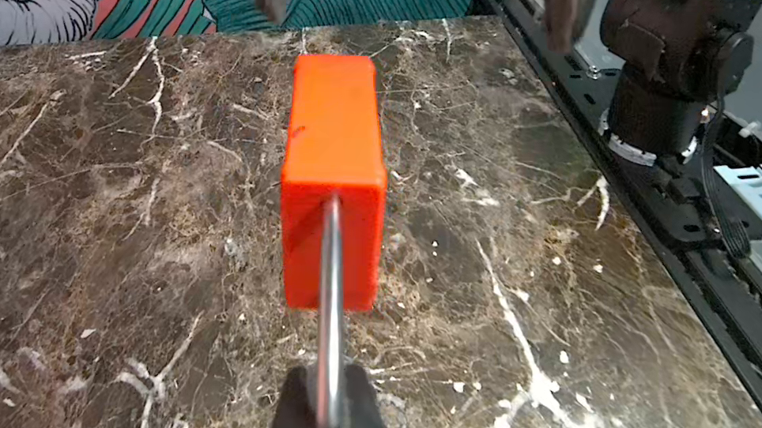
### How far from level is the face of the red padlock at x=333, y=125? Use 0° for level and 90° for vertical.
3 degrees

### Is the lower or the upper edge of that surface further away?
upper

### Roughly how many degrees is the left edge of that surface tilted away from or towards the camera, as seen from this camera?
1 degree towards

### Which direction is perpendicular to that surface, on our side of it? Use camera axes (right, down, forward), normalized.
x=0.06, y=-0.71, z=-0.70

